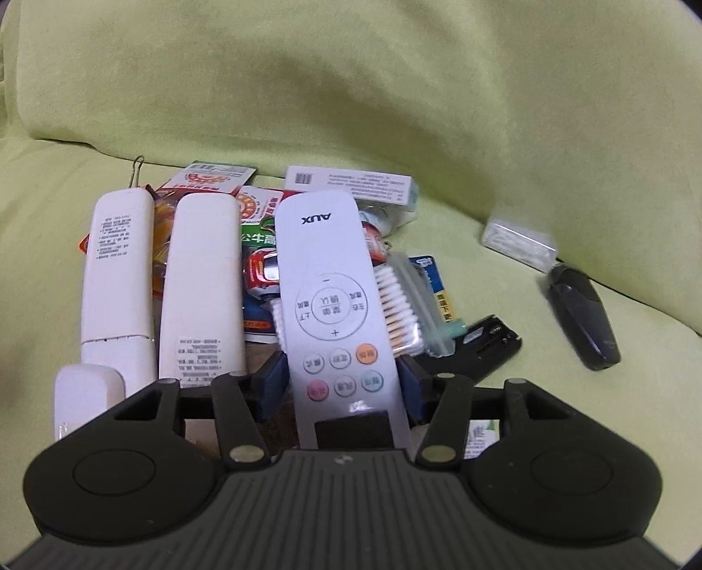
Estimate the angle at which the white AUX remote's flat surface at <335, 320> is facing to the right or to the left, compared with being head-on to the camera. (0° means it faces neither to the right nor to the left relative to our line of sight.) left by 3°
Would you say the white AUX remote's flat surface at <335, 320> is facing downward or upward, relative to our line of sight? up
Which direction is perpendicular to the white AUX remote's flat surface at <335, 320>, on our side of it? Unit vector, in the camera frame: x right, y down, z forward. [0.00, -0.46, -0.89]
